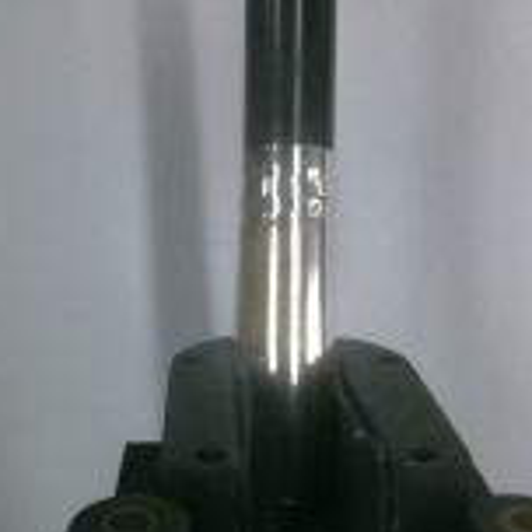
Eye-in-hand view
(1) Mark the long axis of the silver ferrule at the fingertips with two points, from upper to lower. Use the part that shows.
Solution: (290, 144) and (280, 382)
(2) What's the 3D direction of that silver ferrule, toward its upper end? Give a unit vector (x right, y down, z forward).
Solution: (0.03, -1.00, -0.04)
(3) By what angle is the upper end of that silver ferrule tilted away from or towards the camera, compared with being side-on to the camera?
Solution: 2 degrees towards the camera
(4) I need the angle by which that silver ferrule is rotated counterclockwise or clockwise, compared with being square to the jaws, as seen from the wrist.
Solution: 1 degree clockwise
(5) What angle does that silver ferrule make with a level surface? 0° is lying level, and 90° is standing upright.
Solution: 19 degrees
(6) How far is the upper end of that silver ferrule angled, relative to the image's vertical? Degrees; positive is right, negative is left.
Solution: 2
